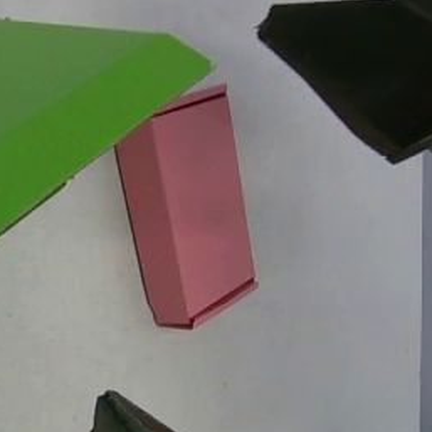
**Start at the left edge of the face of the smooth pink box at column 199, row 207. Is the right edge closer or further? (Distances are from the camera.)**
further

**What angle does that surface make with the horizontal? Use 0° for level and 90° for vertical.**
0 deg

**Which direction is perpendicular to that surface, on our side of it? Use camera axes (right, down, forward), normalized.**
x=0.85, y=-0.07, z=-0.52

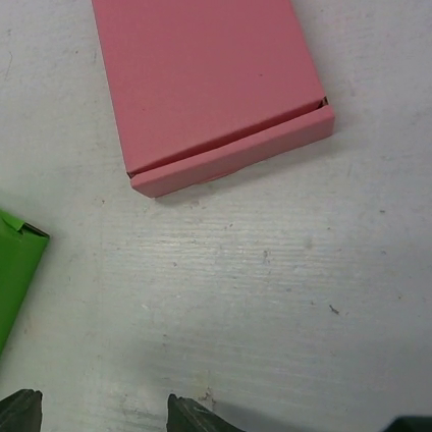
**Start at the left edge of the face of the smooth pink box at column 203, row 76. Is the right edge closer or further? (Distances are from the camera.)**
closer

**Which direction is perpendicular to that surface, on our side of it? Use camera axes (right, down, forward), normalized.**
x=-0.25, y=-0.18, z=-0.95

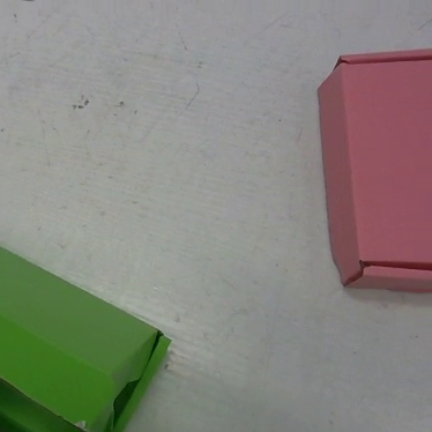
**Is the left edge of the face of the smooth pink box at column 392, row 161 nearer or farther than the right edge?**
nearer

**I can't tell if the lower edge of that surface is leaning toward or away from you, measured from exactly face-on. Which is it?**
toward me

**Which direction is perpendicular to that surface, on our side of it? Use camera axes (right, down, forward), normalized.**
x=0.07, y=-0.42, z=-0.91

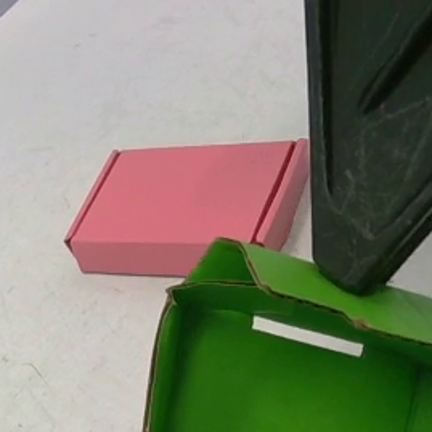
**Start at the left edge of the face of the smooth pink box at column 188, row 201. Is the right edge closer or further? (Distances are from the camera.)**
closer

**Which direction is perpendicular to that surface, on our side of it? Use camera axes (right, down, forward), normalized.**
x=-0.30, y=-0.71, z=-0.63

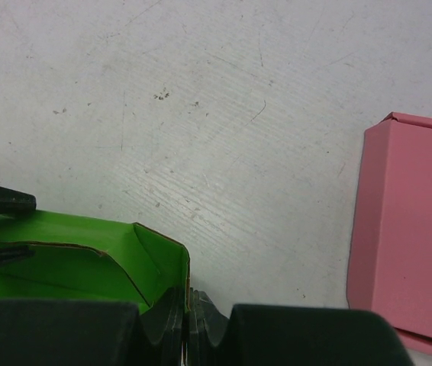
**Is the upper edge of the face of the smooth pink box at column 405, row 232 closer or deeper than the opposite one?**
deeper

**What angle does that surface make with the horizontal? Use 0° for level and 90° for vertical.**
0 deg

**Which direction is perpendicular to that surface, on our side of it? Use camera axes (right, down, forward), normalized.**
x=0.02, y=-0.28, z=-0.96

